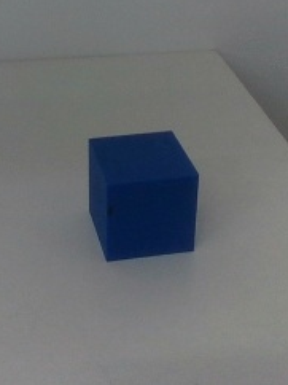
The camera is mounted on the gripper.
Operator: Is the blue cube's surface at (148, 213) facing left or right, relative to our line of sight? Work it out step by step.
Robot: Normal (right, down, forward): [0.23, 0.56, -0.80]
Result: right
